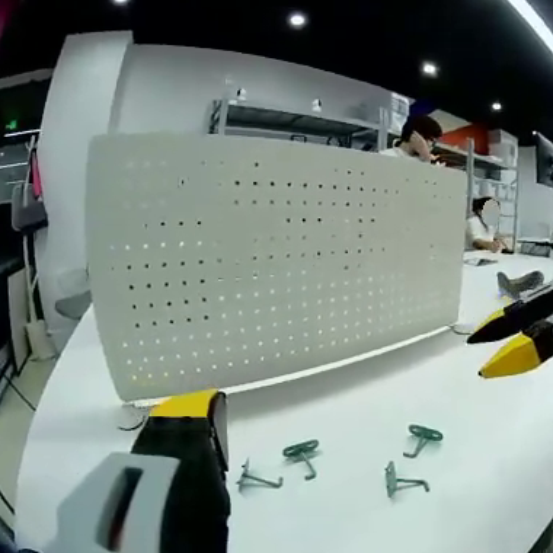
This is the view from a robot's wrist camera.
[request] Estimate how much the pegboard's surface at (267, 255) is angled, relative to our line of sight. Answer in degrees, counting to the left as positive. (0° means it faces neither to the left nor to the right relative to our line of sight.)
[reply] -18
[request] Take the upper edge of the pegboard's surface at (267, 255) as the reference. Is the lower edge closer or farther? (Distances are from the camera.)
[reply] Farther
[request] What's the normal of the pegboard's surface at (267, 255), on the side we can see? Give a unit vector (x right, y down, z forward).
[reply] x=0.34, y=0.20, z=-0.92
